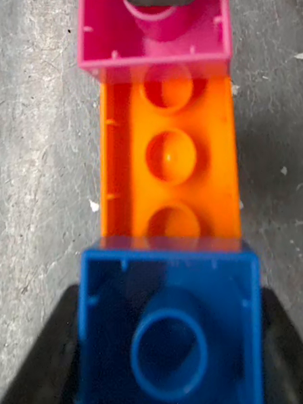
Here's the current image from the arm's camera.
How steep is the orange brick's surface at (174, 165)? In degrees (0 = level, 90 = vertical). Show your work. Normal (right, down, forward): (-0.16, 0.08, -0.98)
Up: (-0.16, 0.07, -0.98)
Result: 0°
